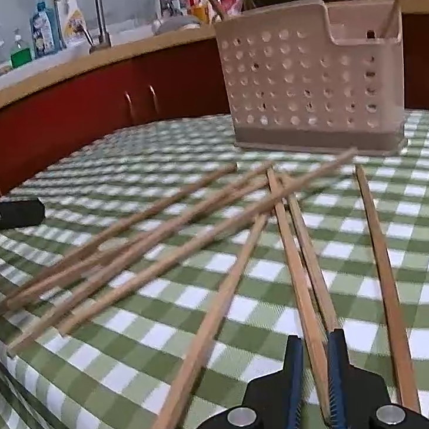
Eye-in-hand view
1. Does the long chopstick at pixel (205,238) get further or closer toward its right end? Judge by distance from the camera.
Further
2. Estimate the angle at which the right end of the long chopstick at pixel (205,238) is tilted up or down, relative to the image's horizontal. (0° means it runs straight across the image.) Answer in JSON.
{"direction": "up", "degrees": 31}
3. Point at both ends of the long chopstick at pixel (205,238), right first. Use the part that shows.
(358,152) and (61,333)
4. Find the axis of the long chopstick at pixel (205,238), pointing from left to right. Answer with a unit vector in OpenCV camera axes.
[0.80, -0.45, 0.40]
